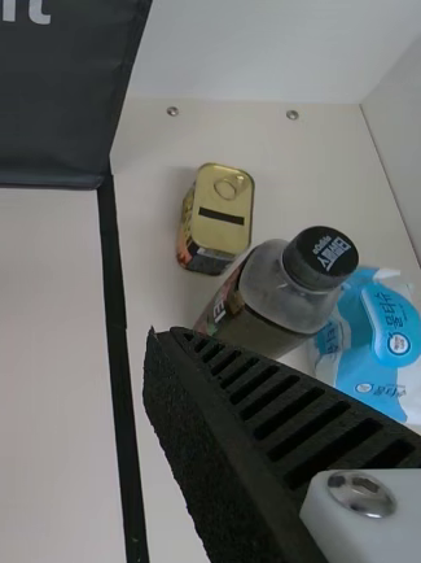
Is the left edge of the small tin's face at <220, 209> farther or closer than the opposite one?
Closer
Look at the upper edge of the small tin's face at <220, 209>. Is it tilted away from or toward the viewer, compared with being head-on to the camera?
Away
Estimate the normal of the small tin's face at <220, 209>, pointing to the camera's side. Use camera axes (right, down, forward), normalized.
(0.36, -0.43, -0.83)
